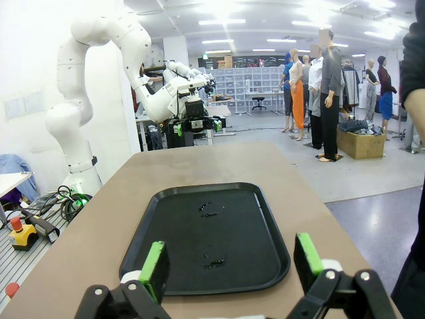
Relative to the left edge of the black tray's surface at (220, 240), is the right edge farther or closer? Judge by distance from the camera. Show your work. Normal (right, down, forward): [-0.11, -0.94, -0.32]
Result: closer
